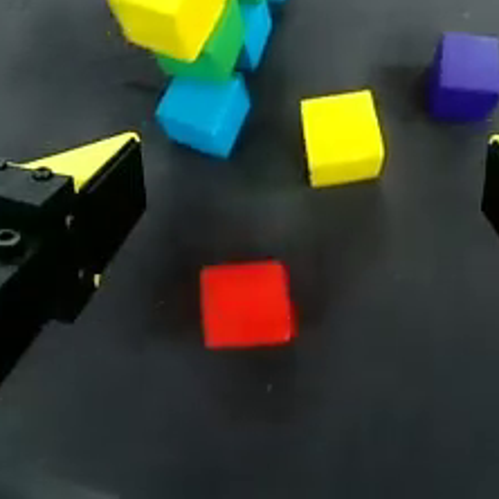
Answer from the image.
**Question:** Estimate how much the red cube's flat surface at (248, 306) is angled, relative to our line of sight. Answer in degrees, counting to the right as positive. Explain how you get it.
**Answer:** Normal (right, down, forward): (-0.14, -0.16, -0.98)
Result: -8

